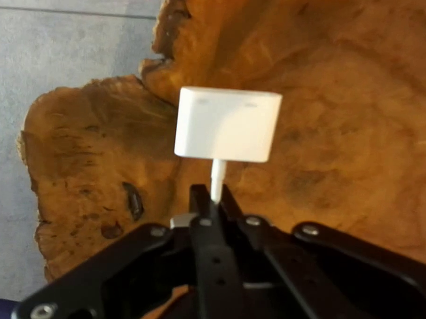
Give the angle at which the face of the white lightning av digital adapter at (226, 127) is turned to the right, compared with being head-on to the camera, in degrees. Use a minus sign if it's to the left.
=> 7
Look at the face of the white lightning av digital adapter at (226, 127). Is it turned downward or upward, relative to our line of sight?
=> Downward
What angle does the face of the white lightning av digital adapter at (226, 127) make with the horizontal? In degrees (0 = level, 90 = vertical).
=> 6°
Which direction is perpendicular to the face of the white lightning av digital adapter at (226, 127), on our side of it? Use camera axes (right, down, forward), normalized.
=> (0.08, 0.35, -0.93)
